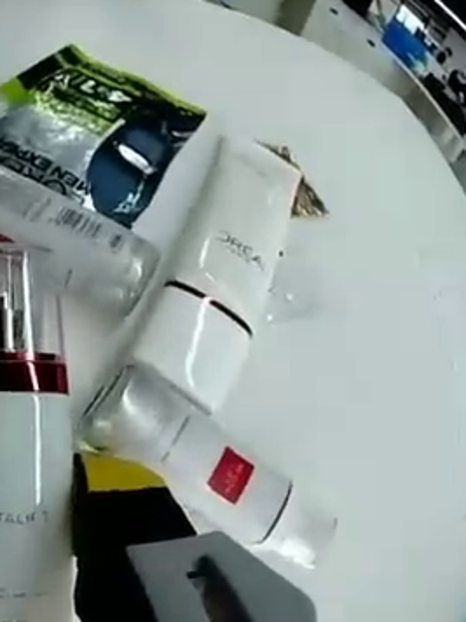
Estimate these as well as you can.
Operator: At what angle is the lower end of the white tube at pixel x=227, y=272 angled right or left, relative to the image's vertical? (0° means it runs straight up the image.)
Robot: 20° left
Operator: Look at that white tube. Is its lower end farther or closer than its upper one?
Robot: closer
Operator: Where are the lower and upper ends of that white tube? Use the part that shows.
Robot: x=173, y=394 and x=265, y=146
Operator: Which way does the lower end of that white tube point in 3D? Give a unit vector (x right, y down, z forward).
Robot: (-0.27, 0.69, -0.67)
